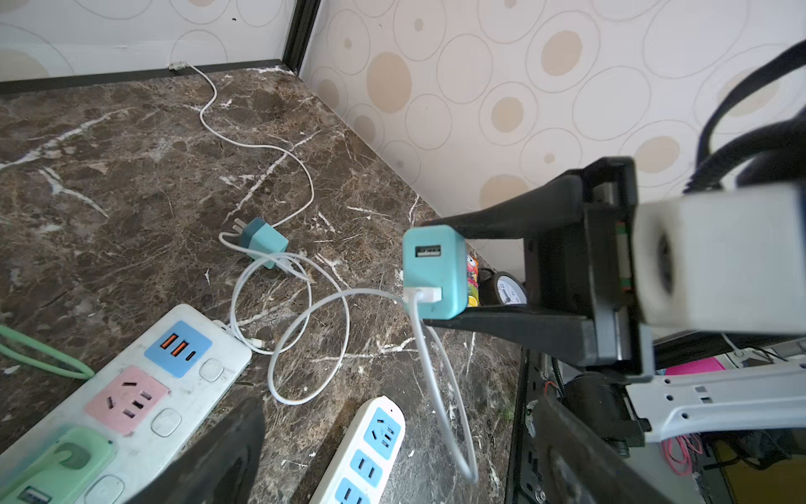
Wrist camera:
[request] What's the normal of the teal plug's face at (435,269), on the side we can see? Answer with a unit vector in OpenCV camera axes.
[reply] x=-0.24, y=-0.12, z=-0.96
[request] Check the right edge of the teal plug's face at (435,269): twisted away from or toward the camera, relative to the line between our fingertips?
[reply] toward
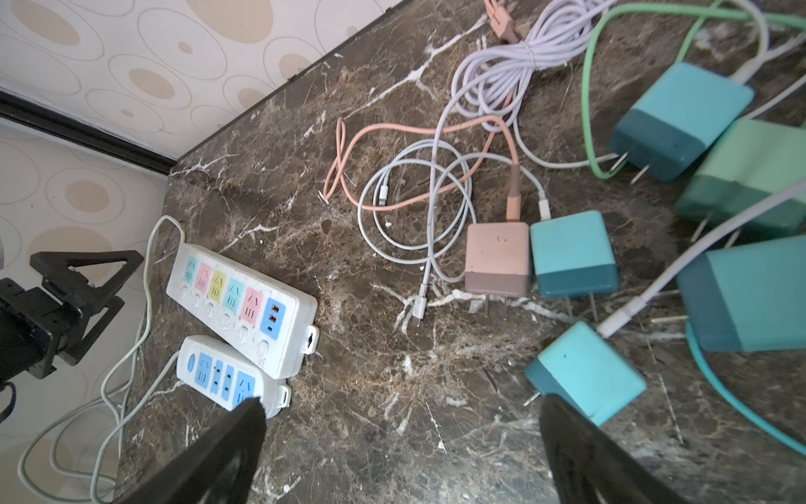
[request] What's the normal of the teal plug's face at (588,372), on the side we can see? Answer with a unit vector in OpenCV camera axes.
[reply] x=-0.55, y=-0.18, z=-0.82
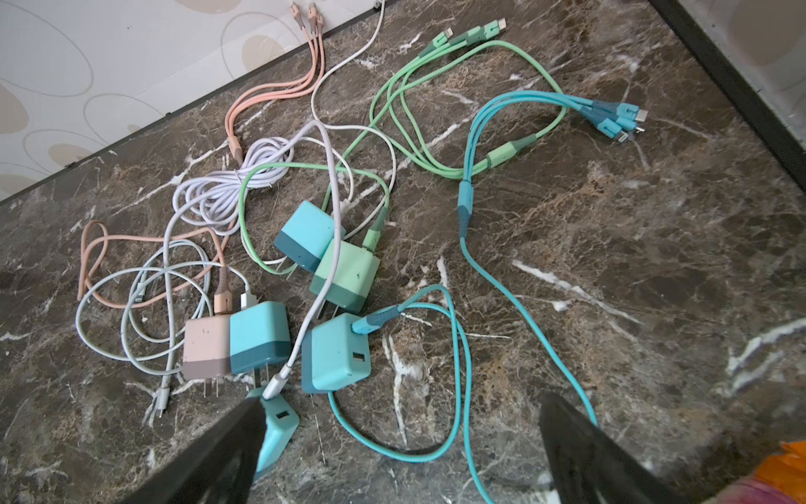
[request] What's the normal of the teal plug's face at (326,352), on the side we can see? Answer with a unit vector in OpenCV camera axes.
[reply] x=-0.53, y=-0.36, z=-0.77
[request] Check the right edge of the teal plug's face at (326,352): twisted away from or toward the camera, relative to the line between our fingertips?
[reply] toward
